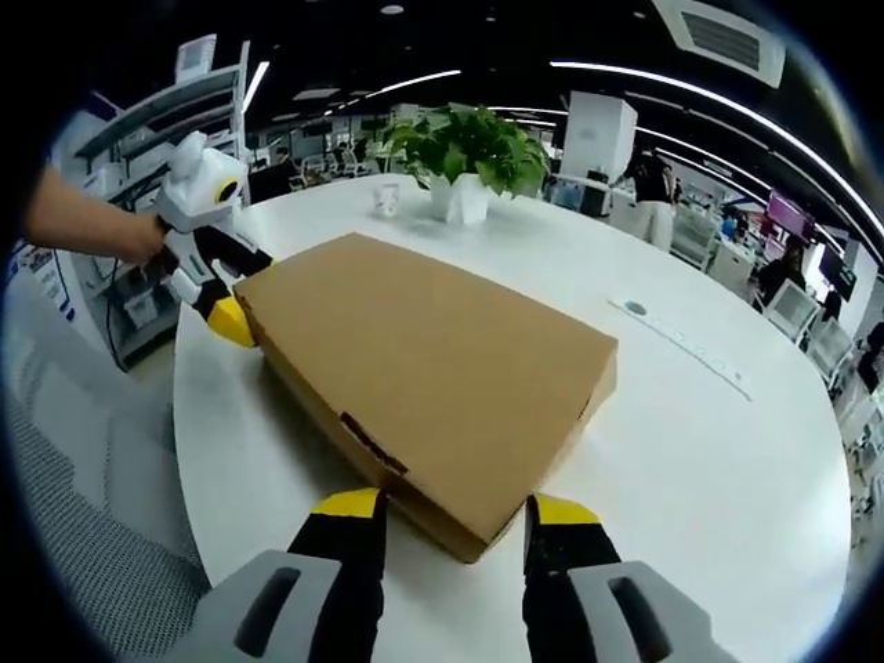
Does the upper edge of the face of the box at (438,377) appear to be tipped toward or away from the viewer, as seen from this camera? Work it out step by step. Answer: Normal (right, down, forward): x=0.00, y=-0.80, z=-0.60
Result: Away from the viewer.
